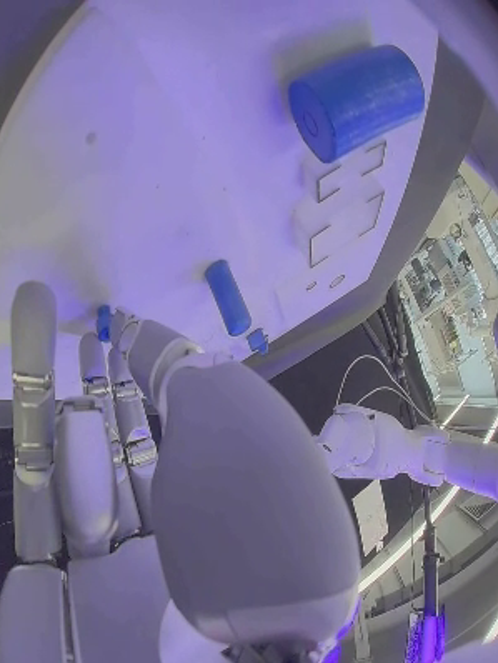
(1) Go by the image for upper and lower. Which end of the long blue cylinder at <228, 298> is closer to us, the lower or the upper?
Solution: Lower
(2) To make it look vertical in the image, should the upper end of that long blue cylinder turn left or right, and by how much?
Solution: Turn it right by 24 degrees
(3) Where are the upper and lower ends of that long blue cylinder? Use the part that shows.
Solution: <213, 264> and <243, 332>
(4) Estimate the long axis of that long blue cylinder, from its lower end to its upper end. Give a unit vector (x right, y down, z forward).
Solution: x=-0.44, y=-0.83, z=0.33
